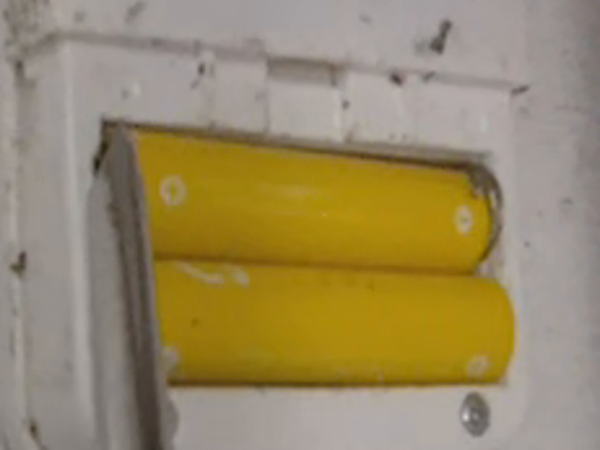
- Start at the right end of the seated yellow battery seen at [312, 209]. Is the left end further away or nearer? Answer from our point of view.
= nearer
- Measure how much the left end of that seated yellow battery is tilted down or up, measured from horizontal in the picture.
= 5° up
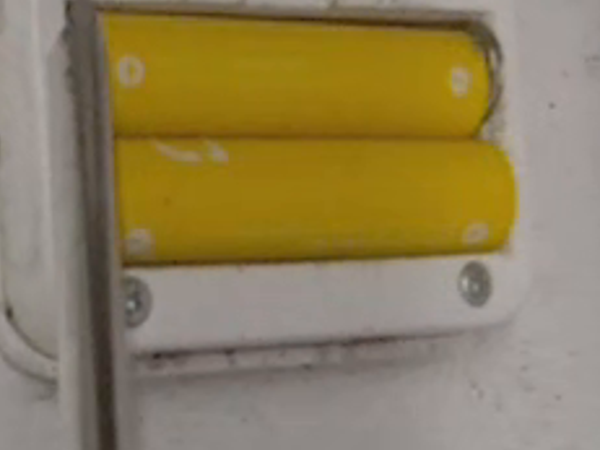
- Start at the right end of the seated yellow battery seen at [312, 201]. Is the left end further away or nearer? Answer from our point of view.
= nearer
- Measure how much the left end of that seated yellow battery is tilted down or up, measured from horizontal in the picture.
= 1° down
